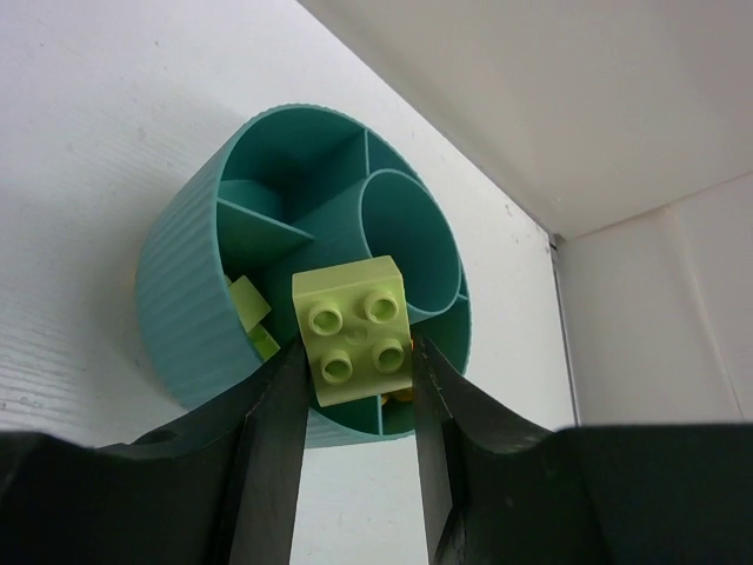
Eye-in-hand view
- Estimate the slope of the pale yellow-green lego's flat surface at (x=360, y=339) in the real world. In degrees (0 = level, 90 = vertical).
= 48°
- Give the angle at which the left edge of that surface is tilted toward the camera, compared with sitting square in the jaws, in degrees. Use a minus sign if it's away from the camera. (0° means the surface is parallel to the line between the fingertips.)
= 9
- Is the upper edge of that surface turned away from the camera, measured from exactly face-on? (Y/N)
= N
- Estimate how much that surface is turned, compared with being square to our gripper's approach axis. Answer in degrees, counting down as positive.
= -39
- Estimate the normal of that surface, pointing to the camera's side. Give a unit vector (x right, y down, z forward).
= [0.14, 0.18, -0.97]
